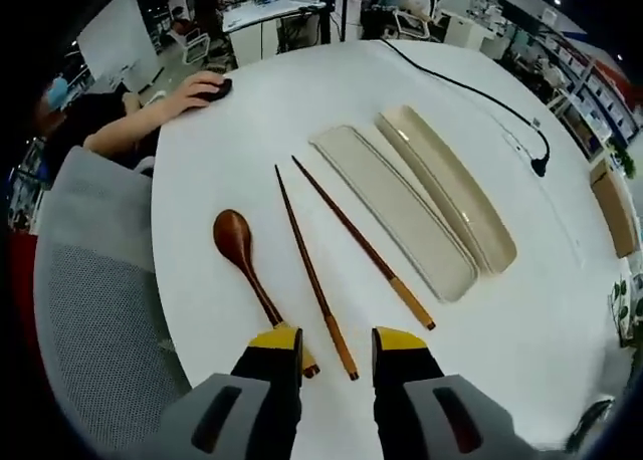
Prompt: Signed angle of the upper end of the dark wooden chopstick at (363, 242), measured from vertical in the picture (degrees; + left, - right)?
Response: 39

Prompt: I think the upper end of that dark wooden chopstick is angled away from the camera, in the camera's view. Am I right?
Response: yes

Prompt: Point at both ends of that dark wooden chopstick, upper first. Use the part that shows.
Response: (291, 156) and (431, 329)

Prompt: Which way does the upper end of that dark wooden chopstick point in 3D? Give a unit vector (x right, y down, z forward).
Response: x=-0.57, y=-0.75, z=0.34

